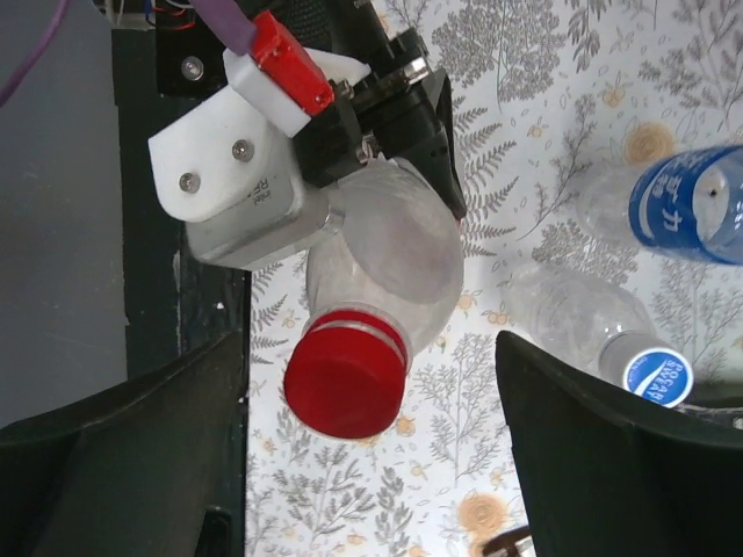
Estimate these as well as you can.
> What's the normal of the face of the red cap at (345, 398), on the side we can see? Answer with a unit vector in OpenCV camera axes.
[-0.14, 0.32, -0.94]
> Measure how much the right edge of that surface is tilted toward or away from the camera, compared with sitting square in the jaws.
8 degrees toward the camera
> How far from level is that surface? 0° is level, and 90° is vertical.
11 degrees
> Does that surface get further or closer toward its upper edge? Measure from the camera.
closer
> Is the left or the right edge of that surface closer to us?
the right edge
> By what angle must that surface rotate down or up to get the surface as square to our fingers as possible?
turn it 30 degrees down
